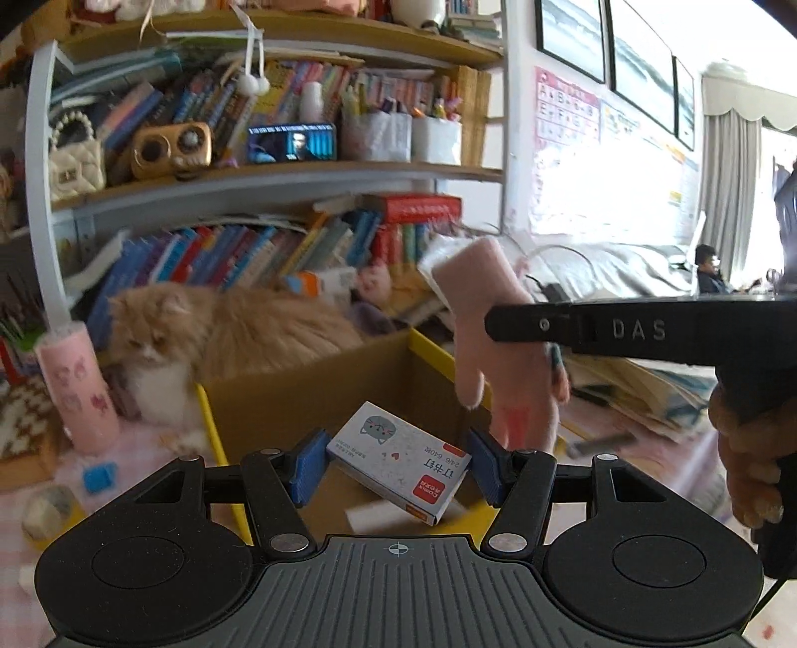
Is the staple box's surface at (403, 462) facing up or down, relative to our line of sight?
up
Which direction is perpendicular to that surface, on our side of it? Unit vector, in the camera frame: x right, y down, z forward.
x=-0.04, y=-0.75, z=-0.66
